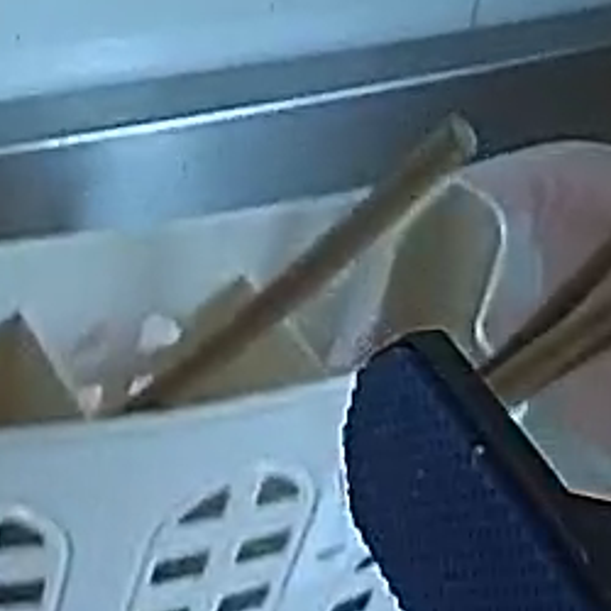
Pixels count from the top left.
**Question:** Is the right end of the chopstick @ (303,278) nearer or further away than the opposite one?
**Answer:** nearer

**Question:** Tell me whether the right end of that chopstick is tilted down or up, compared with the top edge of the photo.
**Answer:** up

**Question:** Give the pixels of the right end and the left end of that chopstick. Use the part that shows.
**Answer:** (474,129) and (126,419)

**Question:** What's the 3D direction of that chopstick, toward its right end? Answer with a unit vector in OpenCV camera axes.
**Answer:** x=0.69, y=-0.55, z=-0.47

